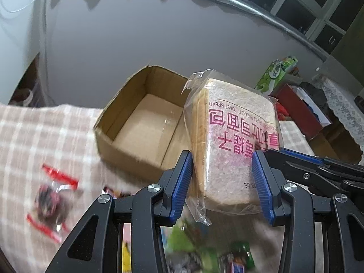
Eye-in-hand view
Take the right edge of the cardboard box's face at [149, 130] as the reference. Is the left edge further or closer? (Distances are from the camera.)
closer
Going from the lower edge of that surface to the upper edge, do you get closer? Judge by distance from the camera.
no
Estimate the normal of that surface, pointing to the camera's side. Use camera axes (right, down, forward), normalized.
[0.28, -0.58, -0.77]
